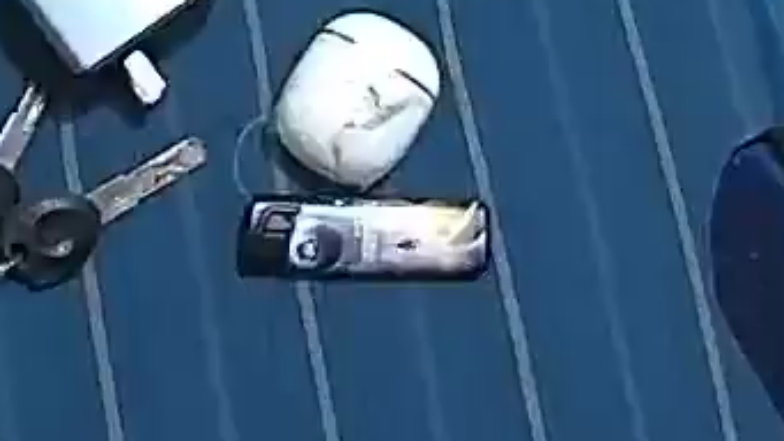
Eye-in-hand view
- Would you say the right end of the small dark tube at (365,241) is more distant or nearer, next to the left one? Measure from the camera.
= more distant
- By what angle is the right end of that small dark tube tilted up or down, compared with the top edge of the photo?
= down by 2°
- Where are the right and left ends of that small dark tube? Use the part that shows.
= (491,243) and (238,236)
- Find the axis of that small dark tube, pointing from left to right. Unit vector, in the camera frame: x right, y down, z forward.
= (0.97, 0.04, 0.23)
